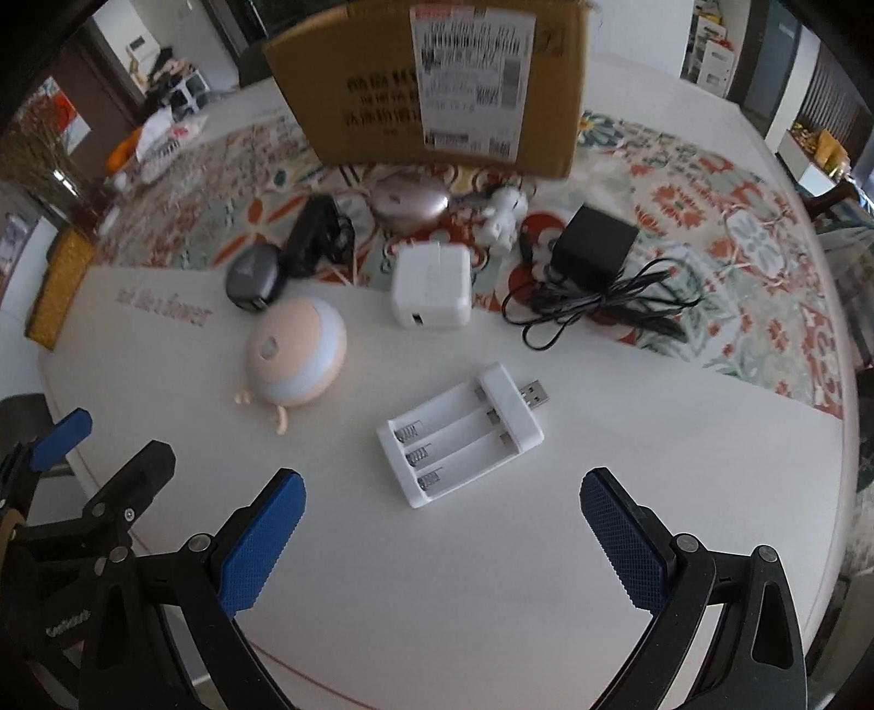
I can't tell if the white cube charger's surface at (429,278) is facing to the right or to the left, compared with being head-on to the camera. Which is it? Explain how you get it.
Normal (right, down, forward): x=-0.10, y=-0.33, z=-0.94
Result: To the left.
